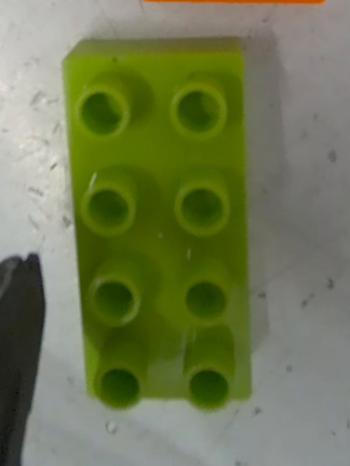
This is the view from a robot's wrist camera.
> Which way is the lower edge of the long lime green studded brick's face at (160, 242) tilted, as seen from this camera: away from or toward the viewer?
Away
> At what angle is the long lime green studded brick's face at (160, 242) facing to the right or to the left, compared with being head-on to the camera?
7 degrees left
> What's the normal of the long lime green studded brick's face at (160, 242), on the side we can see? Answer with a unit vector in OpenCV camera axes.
(-0.08, 0.50, -0.86)
